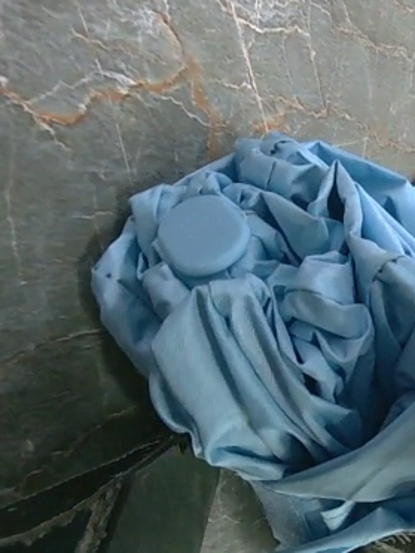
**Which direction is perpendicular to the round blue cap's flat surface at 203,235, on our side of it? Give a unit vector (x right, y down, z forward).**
x=-0.26, y=-0.45, z=-0.85

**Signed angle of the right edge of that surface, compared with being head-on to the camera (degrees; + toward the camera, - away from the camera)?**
17

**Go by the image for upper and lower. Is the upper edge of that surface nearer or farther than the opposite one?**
farther

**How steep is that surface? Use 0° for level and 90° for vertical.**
69 degrees

